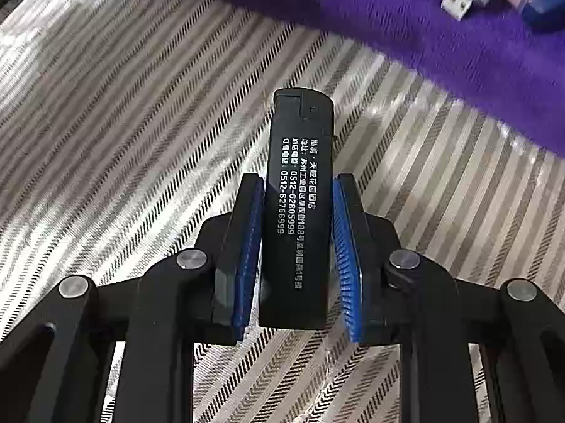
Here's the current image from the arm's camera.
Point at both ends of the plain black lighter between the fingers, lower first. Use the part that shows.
column 294, row 328 and column 302, row 88
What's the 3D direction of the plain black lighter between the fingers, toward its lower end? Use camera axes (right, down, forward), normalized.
(-0.05, 0.98, -0.19)
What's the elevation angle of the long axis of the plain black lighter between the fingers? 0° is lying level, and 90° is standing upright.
1 degree
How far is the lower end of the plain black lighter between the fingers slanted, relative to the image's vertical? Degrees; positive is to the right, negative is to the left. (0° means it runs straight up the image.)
-2
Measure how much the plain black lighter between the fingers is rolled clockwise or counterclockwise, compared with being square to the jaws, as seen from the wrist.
CW by 3 degrees
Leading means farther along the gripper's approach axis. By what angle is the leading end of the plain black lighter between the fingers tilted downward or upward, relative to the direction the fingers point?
up by 46 degrees
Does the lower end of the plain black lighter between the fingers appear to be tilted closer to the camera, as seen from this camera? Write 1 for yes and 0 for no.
1
